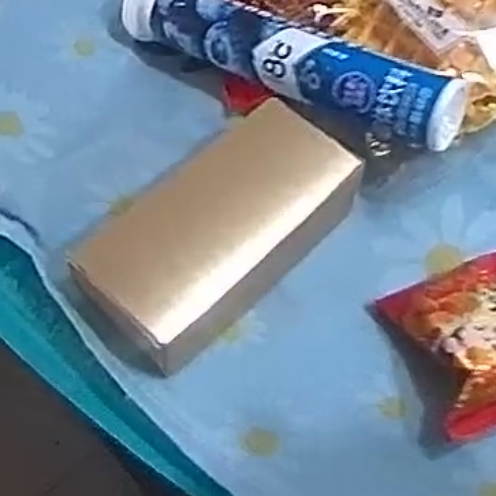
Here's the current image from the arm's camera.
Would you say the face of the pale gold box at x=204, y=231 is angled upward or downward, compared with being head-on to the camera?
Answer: Up.
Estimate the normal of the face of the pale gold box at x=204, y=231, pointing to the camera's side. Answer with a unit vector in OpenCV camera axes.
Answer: [0.06, -0.41, -0.91]
